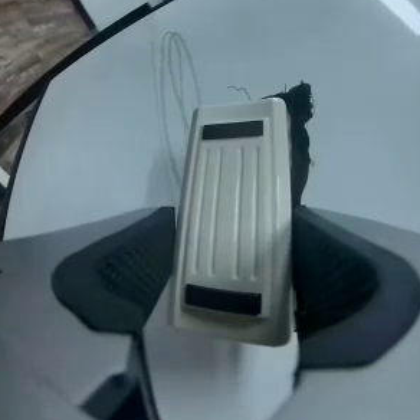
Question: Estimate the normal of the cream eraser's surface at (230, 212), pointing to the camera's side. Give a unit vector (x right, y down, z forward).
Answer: [-0.29, -0.08, -0.95]

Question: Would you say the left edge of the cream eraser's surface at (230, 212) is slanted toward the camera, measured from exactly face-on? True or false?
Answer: false

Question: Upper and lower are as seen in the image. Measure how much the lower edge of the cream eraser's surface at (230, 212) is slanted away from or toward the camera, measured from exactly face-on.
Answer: 4 degrees toward

